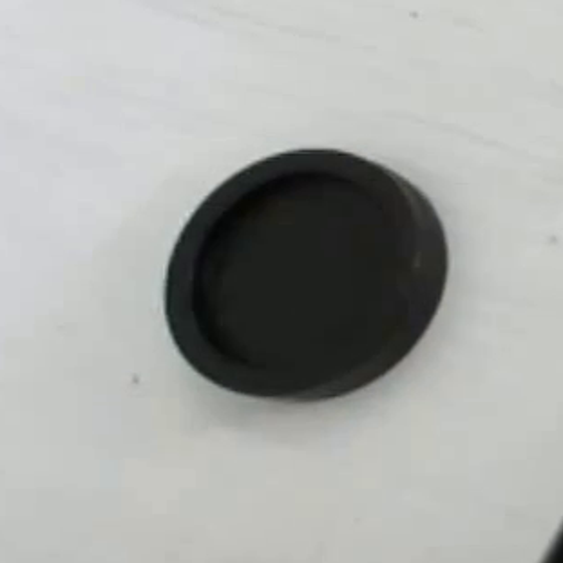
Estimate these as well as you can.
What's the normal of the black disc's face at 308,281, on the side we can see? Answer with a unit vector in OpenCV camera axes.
x=-0.54, y=-0.23, z=-0.81

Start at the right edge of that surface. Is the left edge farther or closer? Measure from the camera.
Farther.

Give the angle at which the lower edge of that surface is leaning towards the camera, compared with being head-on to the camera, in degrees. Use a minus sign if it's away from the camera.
15

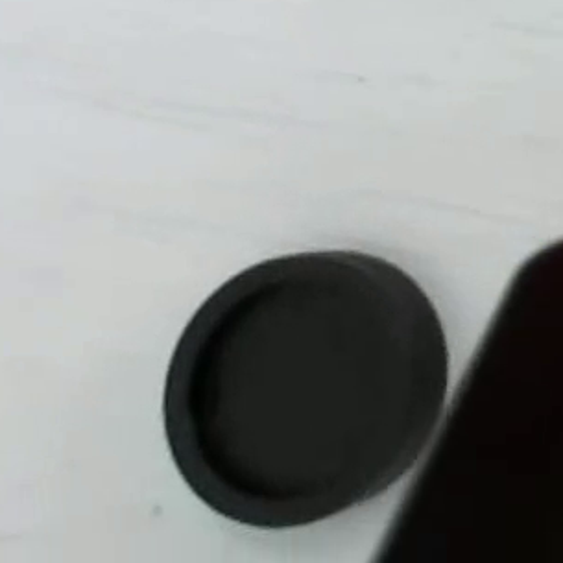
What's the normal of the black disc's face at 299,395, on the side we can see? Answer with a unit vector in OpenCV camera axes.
x=-0.57, y=0.04, z=-0.82

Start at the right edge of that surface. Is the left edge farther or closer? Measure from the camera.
Farther.

